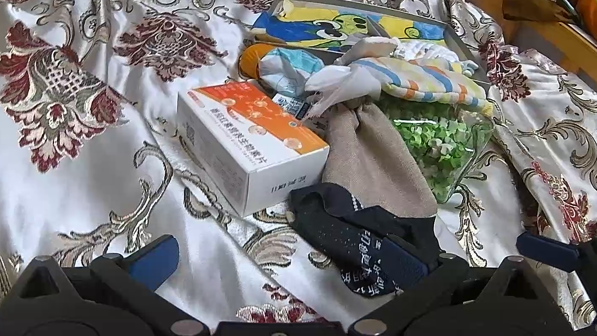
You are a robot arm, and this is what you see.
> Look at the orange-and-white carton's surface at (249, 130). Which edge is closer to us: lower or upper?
Lower
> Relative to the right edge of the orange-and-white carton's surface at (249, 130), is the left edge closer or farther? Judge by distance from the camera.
Closer
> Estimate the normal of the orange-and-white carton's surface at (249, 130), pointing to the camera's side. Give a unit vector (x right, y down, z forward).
[0.22, -0.75, -0.62]
